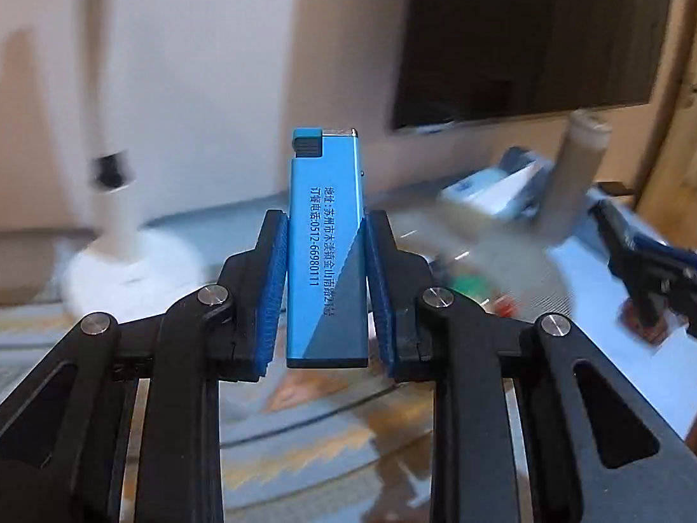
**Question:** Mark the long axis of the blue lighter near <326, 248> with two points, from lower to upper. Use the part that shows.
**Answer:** <328, 369> and <324, 127>

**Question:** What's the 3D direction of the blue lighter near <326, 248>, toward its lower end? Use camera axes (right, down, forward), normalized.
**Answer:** x=0.04, y=0.95, z=-0.29

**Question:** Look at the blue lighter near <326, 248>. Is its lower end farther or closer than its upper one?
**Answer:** Closer

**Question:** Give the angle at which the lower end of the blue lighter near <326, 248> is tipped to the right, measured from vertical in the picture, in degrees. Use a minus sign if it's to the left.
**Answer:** 1

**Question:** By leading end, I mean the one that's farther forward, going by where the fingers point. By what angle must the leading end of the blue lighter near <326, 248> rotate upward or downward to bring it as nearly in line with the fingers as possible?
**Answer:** Turn it 37 degrees down

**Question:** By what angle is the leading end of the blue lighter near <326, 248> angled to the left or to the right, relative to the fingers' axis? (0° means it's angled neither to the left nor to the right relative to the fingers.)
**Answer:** 1 degree left

